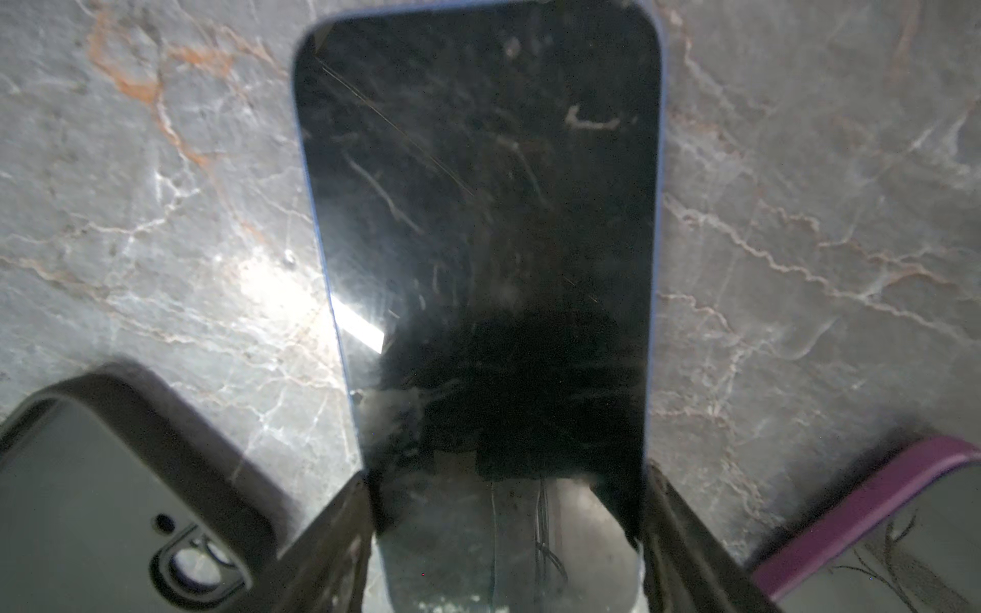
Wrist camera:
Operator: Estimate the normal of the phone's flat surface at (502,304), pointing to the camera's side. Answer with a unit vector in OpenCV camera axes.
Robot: (-0.04, 0.25, -0.97)
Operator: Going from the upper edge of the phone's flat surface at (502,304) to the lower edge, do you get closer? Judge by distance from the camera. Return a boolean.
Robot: False
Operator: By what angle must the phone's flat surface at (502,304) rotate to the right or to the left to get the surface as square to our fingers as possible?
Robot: Turn it right by 1°
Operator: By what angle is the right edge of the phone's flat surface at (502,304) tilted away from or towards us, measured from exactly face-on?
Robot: 0°
